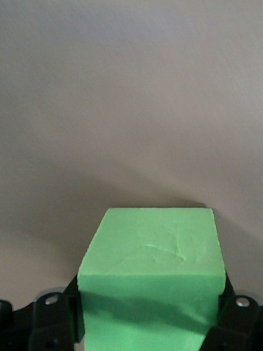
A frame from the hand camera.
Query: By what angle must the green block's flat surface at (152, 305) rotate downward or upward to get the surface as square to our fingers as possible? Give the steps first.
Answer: Normal (right, down, forward): x=-0.12, y=0.31, z=-0.94
Fingers: x=0.14, y=-0.11, z=0.98
Result: turn it up by 12 deg
